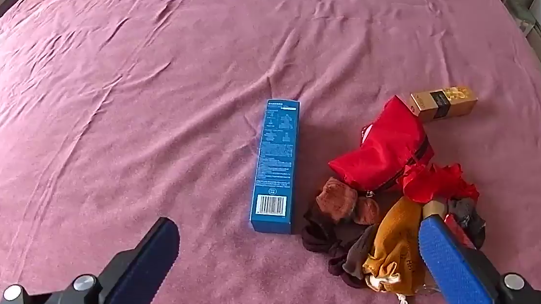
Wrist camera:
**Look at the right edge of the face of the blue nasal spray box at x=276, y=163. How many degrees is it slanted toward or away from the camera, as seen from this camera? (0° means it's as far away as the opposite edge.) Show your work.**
Normal (right, down, forward): (-0.06, -0.51, -0.86)
Result: 3° toward the camera.

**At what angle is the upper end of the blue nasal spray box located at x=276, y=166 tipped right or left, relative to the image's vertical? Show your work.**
Ends: upper x=283, y=99; lower x=270, y=233
Result: 6° right.

